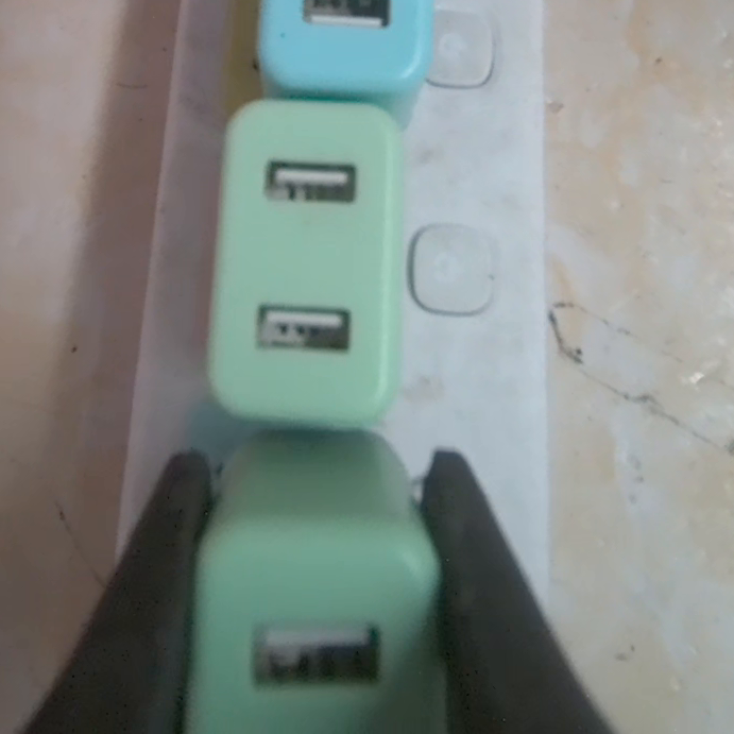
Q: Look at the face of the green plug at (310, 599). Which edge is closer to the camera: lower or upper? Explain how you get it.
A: Normal (right, down, forward): x=0.09, y=0.24, z=-0.97
Result: Upper
